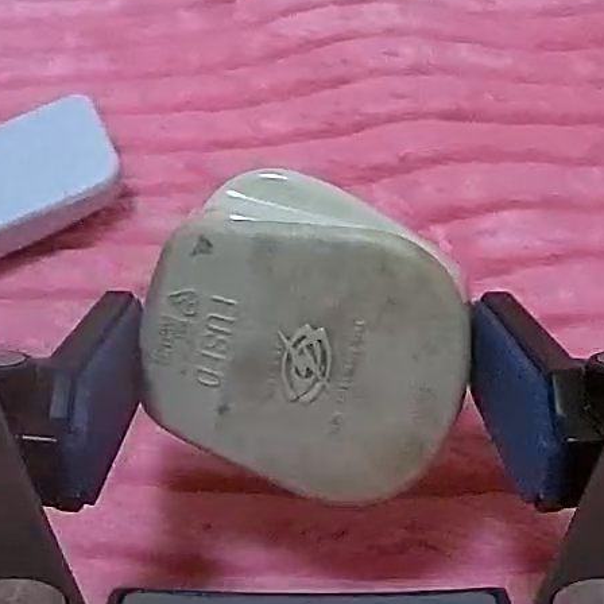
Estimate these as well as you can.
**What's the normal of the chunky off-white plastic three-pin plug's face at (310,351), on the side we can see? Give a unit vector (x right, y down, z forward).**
x=-0.15, y=0.19, z=-0.97

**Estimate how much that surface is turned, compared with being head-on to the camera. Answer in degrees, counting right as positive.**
-8

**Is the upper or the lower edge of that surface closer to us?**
the upper edge

